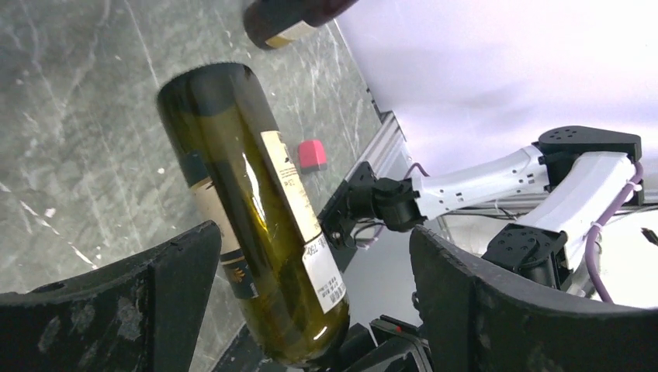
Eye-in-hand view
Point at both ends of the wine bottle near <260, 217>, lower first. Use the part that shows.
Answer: <321, 368> and <200, 66>
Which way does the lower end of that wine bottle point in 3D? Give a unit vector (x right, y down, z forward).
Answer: (0.36, 0.93, 0.03)
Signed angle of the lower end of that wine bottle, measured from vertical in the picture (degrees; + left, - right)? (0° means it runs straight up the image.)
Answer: -22
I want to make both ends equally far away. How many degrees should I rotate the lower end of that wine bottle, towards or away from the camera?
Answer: Turn it towards the camera by 3°.
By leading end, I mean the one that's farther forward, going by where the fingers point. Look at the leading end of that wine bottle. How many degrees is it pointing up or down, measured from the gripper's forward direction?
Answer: Up by 41°.
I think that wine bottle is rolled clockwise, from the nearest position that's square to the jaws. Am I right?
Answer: No.
